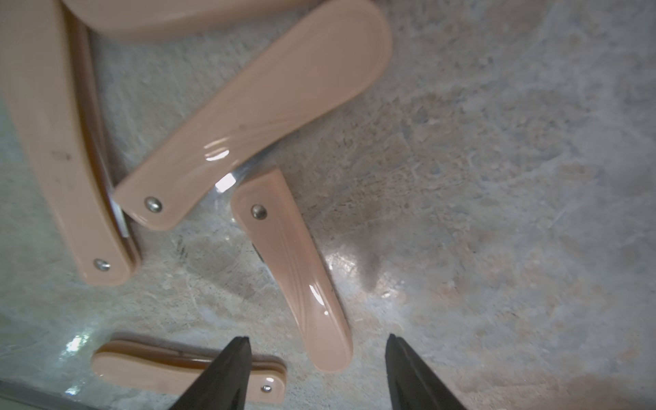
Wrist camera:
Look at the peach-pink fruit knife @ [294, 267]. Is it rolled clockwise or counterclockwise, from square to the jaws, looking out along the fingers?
counterclockwise
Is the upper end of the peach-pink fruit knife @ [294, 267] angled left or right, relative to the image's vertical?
left
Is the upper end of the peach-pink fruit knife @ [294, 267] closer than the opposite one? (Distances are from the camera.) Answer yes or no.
yes
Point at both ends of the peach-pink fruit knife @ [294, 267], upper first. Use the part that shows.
[253, 176] and [341, 370]
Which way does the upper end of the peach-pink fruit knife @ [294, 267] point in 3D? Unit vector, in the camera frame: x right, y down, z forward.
[-0.33, -0.88, -0.35]
